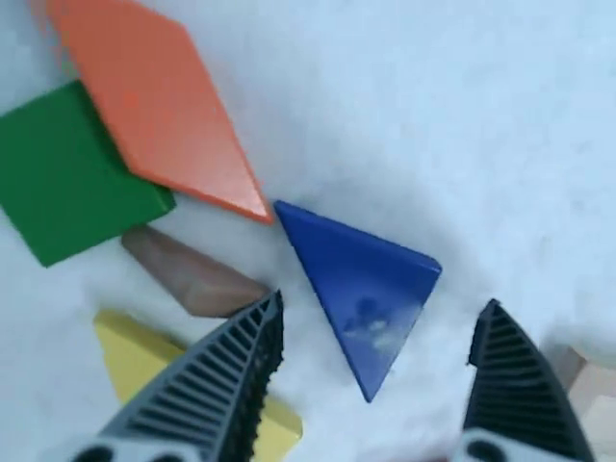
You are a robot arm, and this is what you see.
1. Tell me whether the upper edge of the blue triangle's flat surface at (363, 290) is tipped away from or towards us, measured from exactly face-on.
Towards us.
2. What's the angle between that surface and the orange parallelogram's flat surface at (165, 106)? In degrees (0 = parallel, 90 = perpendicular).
23 deg.
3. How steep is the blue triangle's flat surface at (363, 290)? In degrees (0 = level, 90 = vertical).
0 deg.
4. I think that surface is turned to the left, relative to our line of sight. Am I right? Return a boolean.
False
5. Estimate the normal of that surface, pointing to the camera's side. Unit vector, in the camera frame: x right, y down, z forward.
(0.07, 0.32, -0.95)
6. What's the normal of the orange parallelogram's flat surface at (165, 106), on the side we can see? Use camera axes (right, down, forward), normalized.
(0.41, 0.11, -0.90)
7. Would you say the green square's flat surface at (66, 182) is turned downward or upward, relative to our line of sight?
Downward.
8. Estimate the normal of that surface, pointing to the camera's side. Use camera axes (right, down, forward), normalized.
(0.04, 0.29, -0.95)
